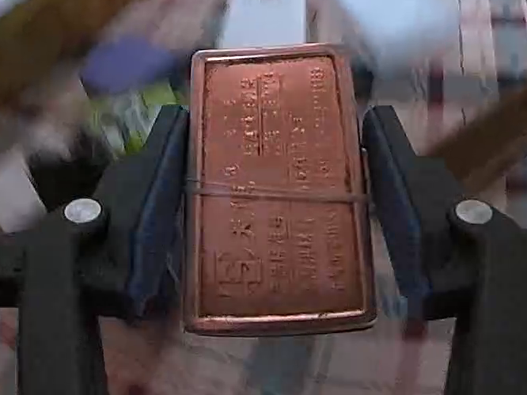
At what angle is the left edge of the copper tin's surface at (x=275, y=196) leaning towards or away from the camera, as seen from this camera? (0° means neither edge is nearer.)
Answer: 3° away from the camera
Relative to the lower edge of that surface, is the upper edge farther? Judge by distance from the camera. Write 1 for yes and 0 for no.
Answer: 1
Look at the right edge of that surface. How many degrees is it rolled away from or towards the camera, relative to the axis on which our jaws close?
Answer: 3° towards the camera
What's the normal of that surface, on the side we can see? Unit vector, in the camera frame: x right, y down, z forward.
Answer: x=-0.07, y=-0.31, z=-0.95
